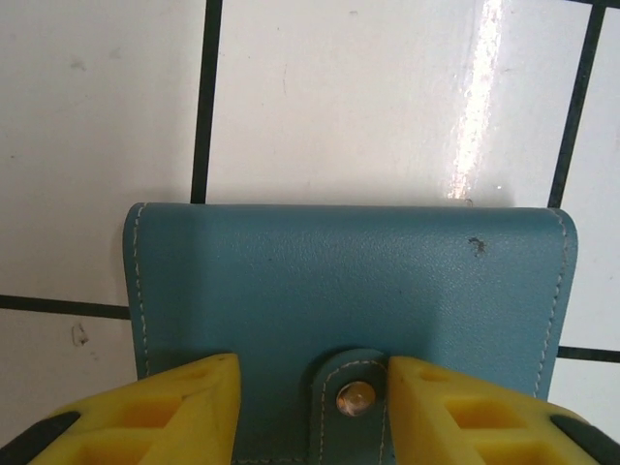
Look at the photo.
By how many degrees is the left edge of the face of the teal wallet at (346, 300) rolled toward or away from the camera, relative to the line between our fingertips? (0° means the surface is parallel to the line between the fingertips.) 3° toward the camera.
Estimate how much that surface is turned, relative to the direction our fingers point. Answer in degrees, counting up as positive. 19
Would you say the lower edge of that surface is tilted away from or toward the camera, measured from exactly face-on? Away from the camera.
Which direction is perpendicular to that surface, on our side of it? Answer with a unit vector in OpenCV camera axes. [0.05, 0.13, -0.99]
